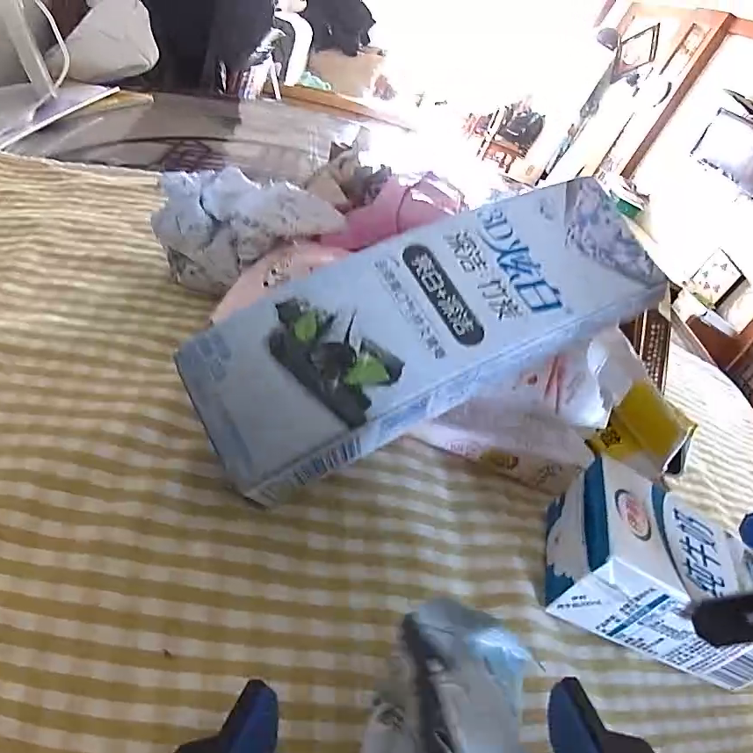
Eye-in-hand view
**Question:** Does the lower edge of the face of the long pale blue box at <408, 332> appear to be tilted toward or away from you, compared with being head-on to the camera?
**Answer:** toward

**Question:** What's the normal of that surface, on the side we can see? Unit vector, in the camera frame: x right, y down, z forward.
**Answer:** x=0.03, y=-0.35, z=-0.94

